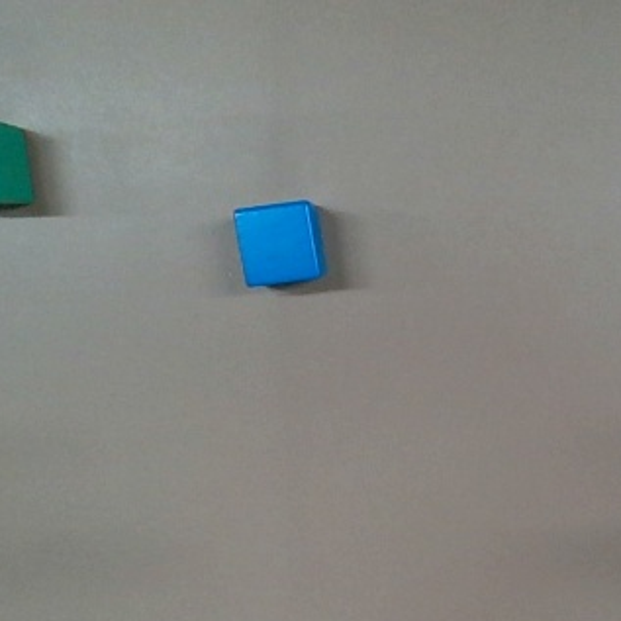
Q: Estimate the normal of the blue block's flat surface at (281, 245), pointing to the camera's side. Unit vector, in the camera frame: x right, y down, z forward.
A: (-0.16, 0.10, -0.98)
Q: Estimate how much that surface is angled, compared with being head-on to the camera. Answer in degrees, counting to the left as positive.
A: 11
